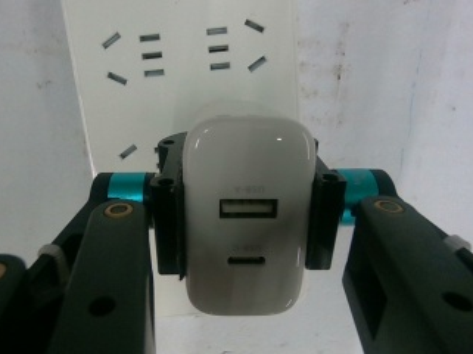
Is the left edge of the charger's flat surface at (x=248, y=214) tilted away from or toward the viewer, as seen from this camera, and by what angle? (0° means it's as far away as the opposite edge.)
Toward by 6°.
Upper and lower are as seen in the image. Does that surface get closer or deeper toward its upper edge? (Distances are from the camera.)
Closer.
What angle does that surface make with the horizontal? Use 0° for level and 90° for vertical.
3°.
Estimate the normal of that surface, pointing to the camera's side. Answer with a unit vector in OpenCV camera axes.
(0.07, 0.24, -0.97)
